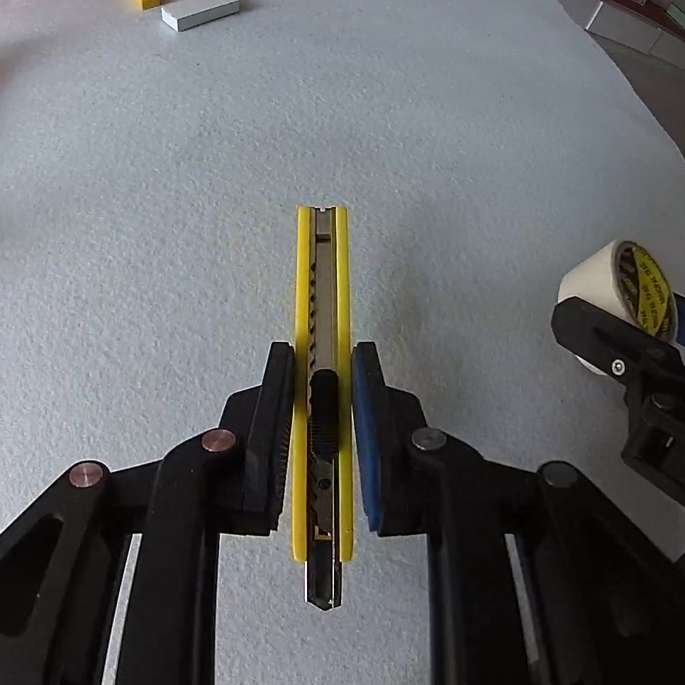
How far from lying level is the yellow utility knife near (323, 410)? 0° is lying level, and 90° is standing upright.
2°
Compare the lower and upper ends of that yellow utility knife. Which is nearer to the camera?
lower
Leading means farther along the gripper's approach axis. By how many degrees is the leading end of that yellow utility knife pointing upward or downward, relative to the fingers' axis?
up by 42°
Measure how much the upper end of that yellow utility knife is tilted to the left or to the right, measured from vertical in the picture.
0°
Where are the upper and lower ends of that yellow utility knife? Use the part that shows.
(323, 205) and (323, 610)
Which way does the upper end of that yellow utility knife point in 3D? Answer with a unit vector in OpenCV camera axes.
(-0.02, -0.94, 0.34)
